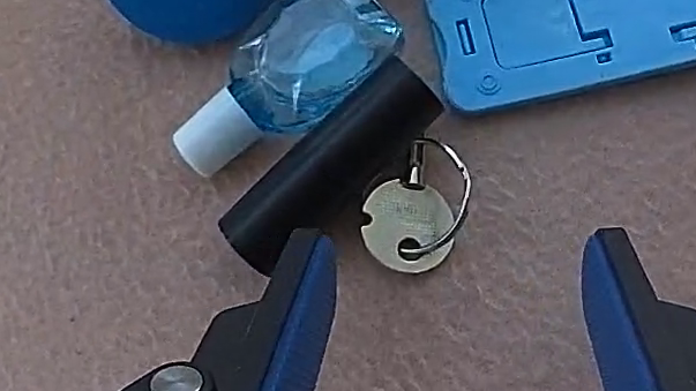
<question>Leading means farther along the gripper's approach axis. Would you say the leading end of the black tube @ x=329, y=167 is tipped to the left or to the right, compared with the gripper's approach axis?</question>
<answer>right</answer>
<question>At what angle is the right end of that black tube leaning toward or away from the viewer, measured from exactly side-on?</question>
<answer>0 deg</answer>
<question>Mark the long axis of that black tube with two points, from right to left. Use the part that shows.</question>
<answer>x=425, y=83 and x=234, y=251</answer>
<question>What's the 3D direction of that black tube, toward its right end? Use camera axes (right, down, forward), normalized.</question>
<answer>[0.75, -0.66, 0.00]</answer>
